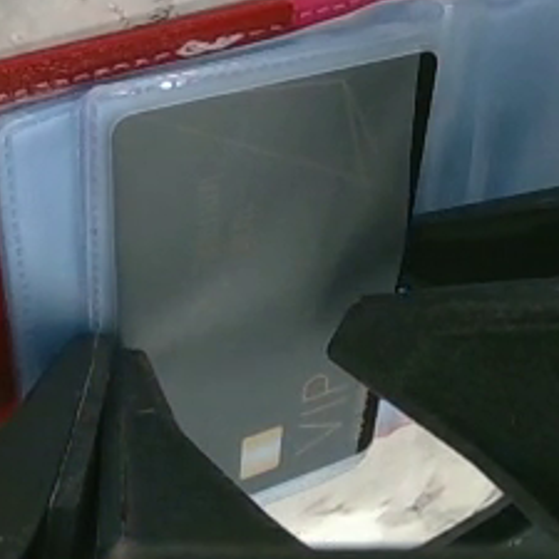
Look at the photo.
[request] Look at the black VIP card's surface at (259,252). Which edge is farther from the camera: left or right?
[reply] The right edge
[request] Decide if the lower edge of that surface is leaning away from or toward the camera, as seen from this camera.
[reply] Away from the camera
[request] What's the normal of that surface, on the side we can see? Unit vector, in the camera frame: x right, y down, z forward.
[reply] (0.53, 0.50, -0.69)
